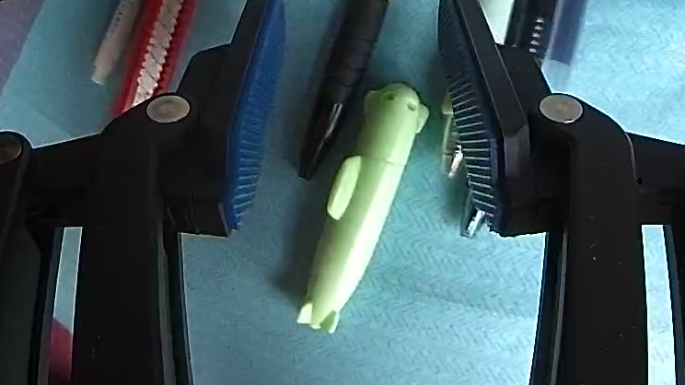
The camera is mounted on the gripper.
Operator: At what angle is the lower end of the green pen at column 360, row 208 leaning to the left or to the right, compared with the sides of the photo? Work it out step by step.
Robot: Ends: lower column 312, row 327; upper column 404, row 84
Result: To the left by 21 degrees
